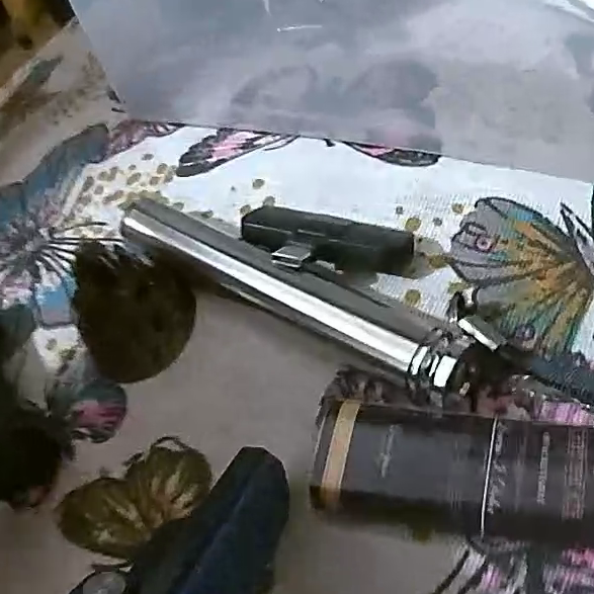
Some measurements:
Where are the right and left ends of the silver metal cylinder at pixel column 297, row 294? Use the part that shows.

column 472, row 373 and column 125, row 210

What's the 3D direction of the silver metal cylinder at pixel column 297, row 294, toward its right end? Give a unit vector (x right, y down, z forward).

x=0.77, y=0.35, z=-0.53

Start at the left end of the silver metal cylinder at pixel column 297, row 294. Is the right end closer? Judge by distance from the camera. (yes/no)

yes

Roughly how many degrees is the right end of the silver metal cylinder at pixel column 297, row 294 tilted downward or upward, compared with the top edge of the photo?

25° downward

